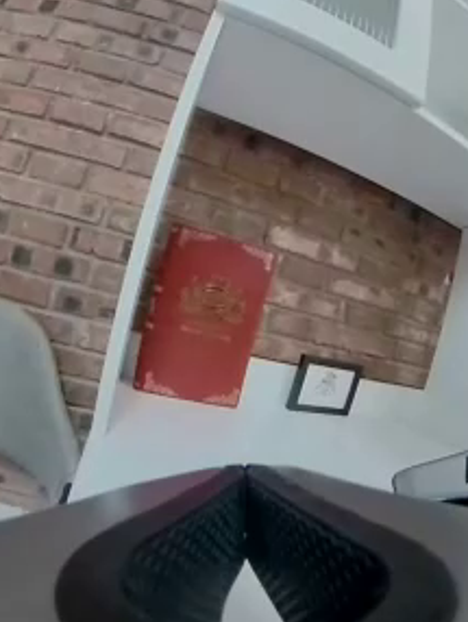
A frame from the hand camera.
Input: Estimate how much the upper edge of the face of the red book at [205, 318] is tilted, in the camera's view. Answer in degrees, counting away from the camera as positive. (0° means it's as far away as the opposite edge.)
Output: -6
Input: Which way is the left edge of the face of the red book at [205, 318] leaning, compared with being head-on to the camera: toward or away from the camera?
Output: toward
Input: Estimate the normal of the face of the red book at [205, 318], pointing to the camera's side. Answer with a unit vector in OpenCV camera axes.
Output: x=0.24, y=0.09, z=-0.97
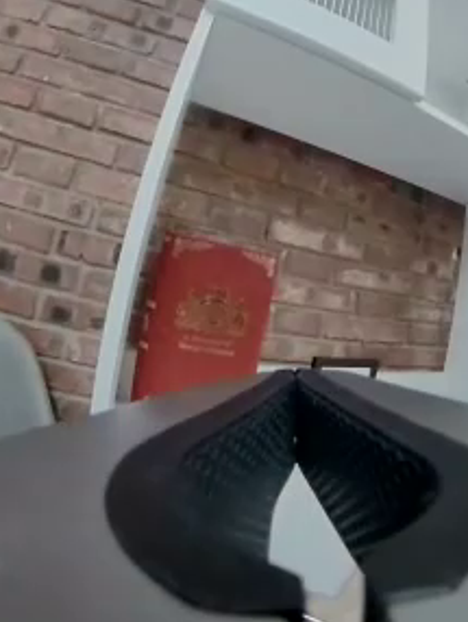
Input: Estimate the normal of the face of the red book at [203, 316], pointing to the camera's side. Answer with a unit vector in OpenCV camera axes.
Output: x=0.21, y=0.17, z=-0.96
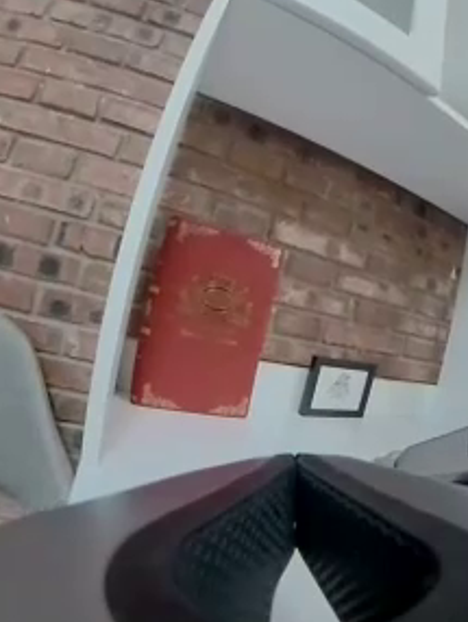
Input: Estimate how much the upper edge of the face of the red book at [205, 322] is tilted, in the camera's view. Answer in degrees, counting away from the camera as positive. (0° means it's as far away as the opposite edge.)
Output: -7
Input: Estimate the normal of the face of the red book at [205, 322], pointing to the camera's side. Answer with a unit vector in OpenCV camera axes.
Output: x=0.23, y=0.08, z=-0.97
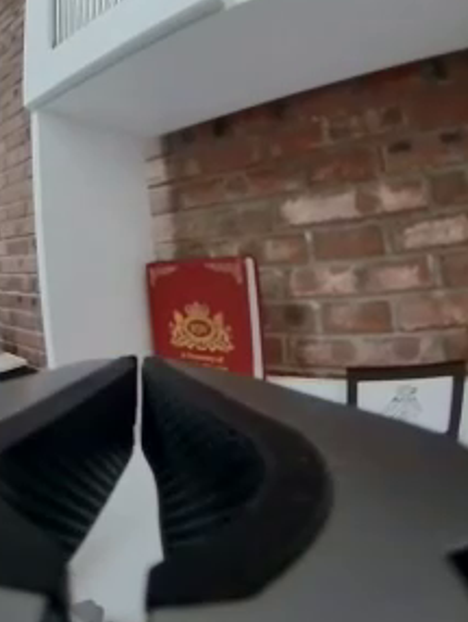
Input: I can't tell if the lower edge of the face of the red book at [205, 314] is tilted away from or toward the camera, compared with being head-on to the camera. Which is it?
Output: away
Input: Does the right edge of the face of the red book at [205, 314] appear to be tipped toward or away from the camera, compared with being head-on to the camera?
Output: toward
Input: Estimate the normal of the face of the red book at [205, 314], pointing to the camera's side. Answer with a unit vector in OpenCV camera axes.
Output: x=-0.40, y=0.24, z=-0.89
